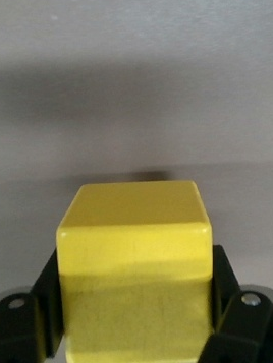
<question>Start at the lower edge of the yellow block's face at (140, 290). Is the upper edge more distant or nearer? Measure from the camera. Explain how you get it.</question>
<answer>Normal (right, down, forward): (-0.06, 0.25, -0.97)
Result: nearer</answer>
